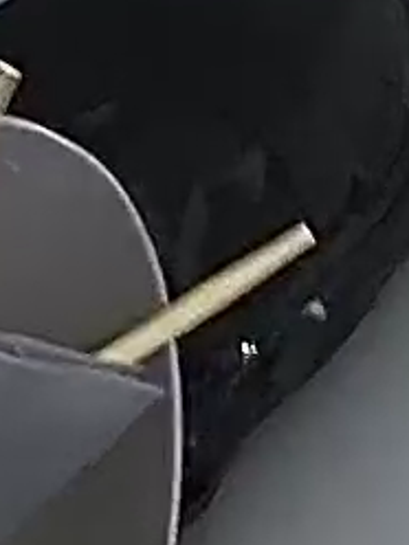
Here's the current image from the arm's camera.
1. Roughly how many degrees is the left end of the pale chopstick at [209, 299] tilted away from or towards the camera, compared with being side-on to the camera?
Towards the camera by 2 degrees
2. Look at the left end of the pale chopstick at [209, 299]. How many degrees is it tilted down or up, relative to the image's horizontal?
Down by 33 degrees
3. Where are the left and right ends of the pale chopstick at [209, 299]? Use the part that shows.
[104, 367] and [313, 230]
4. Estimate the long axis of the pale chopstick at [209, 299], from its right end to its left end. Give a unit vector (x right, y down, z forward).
(-0.85, 0.53, -0.04)
